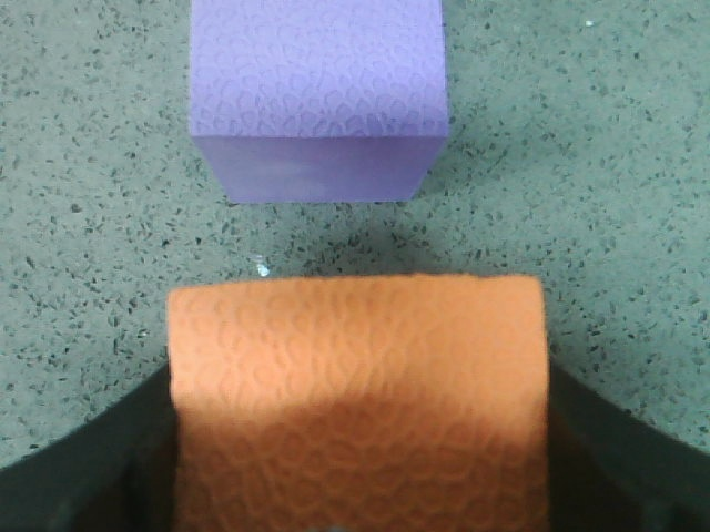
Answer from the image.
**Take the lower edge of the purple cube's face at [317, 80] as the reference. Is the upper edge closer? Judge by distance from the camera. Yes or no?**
No

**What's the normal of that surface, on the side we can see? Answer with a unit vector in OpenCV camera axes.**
[0.05, -0.15, -0.99]

